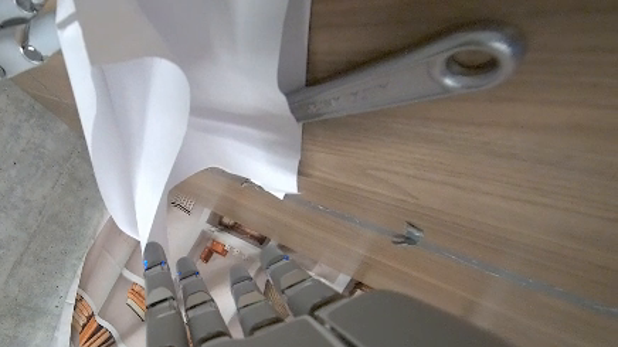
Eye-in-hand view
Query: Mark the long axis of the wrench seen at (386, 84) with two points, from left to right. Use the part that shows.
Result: (289, 113) and (525, 43)
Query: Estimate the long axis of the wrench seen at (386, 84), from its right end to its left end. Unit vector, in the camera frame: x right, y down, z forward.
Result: x=-0.65, y=-0.02, z=0.76
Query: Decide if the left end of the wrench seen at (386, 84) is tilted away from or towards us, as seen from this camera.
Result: Away.
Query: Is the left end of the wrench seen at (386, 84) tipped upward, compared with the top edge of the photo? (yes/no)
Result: No.
